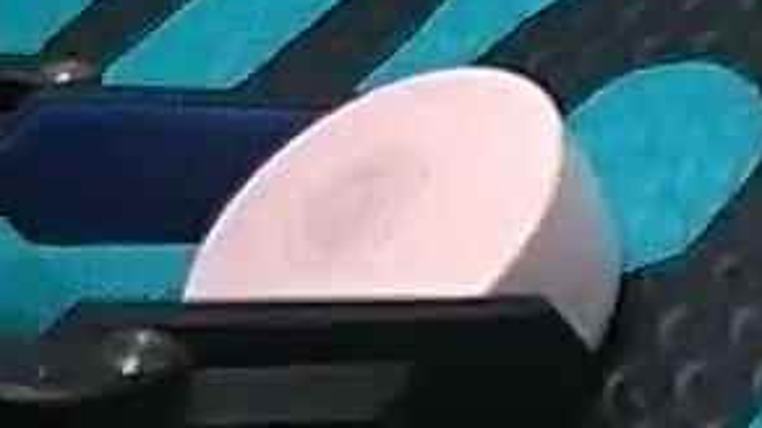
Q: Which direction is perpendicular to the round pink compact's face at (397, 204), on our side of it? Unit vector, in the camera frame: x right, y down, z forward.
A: [-0.49, -0.66, -0.57]
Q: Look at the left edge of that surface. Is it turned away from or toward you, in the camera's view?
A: away
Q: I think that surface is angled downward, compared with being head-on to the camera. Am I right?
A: no
